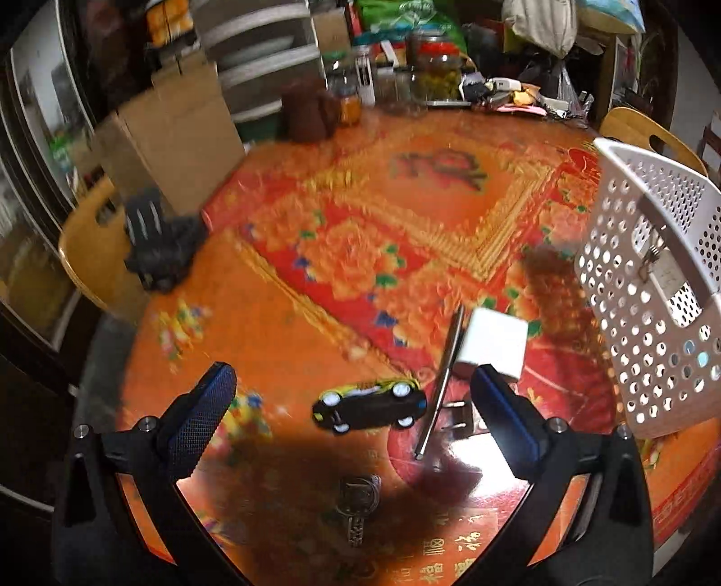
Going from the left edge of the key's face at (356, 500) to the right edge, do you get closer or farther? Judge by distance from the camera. Closer.
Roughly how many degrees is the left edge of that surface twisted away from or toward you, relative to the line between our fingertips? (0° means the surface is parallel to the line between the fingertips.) Away by 12 degrees.
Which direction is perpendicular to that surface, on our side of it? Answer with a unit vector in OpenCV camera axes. x=-0.18, y=-0.56, z=-0.81
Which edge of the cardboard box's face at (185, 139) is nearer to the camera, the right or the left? Left.
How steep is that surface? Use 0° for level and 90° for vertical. 89 degrees.
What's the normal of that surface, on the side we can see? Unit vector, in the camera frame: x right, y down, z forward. x=0.97, y=0.06, z=-0.22
